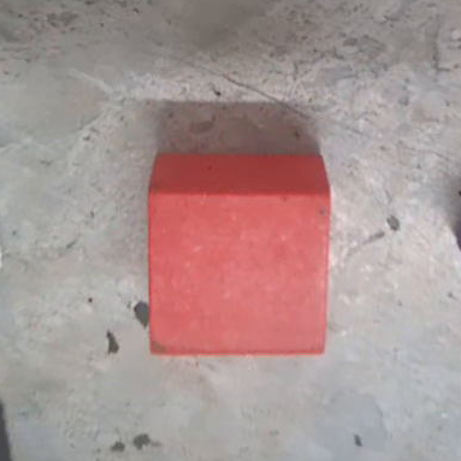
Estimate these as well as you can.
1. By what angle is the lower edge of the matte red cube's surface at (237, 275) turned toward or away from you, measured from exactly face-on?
32 degrees away from me
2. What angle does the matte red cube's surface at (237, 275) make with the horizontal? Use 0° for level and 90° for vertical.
0 degrees
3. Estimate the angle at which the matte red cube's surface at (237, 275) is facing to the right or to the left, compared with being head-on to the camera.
0 degrees
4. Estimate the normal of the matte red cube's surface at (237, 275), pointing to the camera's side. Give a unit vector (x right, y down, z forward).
(-0.01, 0.49, -0.87)
